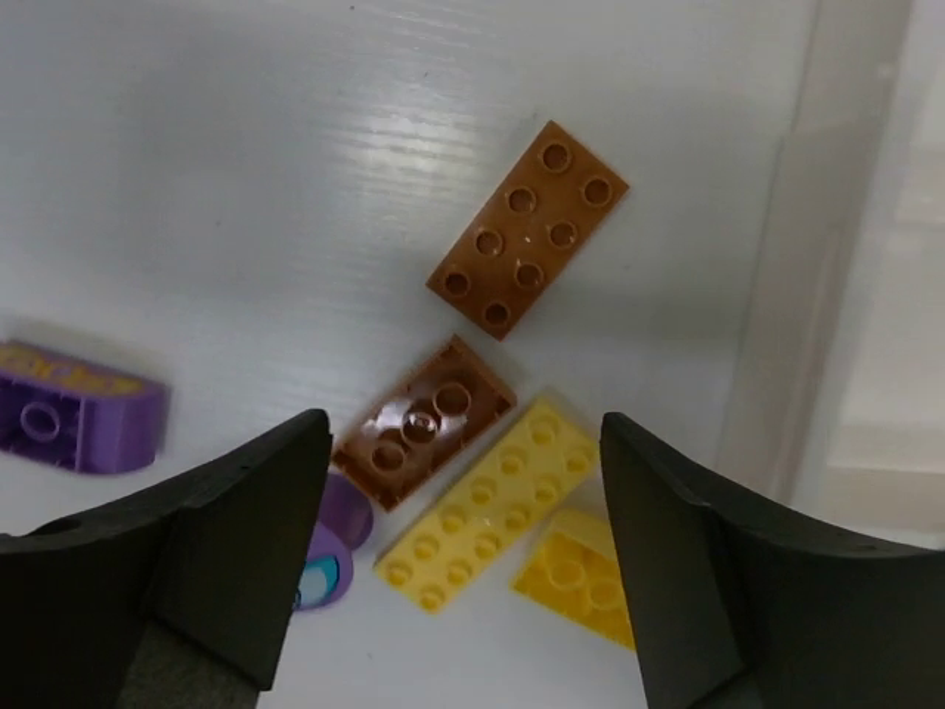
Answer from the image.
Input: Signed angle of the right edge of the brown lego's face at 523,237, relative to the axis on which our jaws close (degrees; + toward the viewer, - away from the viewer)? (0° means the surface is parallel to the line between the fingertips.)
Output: 1
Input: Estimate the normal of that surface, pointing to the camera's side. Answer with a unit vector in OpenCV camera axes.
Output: [-0.05, 0.25, -0.97]
